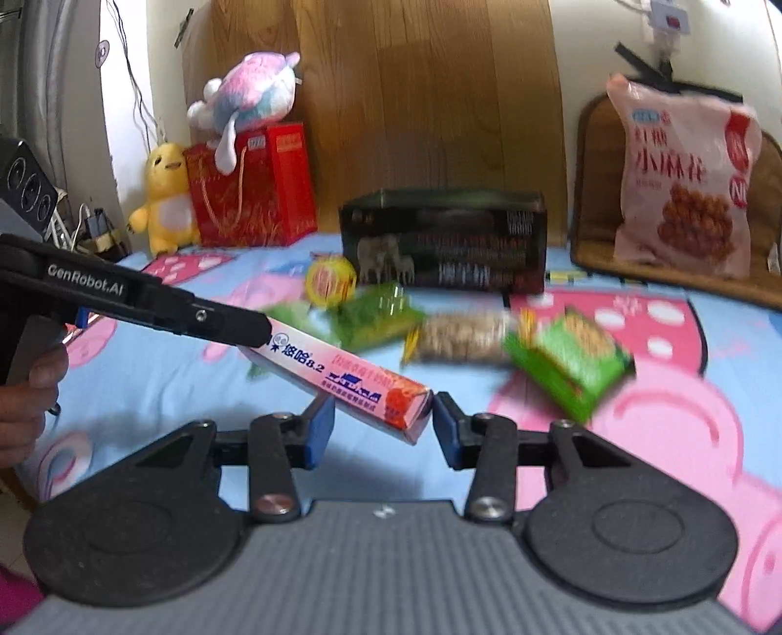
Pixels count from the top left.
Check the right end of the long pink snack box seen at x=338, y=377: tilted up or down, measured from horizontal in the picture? Down.
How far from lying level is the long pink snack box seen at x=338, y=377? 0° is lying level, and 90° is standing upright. 9 degrees.
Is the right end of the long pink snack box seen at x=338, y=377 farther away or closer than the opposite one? Closer.
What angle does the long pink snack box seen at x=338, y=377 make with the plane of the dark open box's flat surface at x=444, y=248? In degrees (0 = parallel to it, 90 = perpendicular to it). 14 degrees.
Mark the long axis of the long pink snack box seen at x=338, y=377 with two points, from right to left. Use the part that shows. x=428, y=422 and x=249, y=328
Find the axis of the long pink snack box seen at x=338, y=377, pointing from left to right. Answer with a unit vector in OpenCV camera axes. (0.84, 0.33, -0.44)
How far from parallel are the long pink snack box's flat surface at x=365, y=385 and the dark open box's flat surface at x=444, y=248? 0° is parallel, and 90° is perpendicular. 59 degrees.
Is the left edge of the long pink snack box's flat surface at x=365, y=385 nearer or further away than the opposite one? Further away.
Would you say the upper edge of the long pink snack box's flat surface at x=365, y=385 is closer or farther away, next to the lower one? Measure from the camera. Farther away.
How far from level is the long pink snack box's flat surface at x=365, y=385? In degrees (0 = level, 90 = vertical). 28 degrees.
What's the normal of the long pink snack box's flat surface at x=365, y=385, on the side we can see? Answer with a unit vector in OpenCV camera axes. (-0.17, -0.54, -0.82)
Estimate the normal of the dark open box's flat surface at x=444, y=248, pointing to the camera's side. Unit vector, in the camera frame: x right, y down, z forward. (-0.33, 0.44, -0.84)
